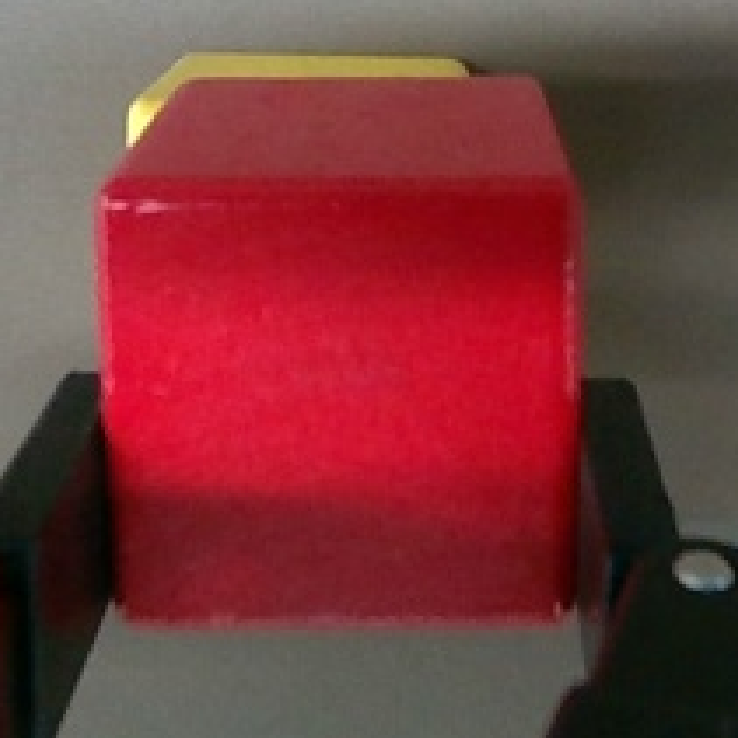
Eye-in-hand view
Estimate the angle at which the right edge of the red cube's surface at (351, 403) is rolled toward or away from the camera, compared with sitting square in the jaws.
0°.
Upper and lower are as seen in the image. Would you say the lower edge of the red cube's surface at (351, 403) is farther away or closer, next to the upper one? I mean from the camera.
Farther away.
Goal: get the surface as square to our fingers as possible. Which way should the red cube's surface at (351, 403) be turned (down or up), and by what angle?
Turn it 2° up.
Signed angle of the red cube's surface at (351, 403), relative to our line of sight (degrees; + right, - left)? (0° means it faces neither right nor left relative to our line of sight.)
-4
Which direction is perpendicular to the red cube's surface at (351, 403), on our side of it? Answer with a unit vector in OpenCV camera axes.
x=-0.05, y=0.42, z=-0.91
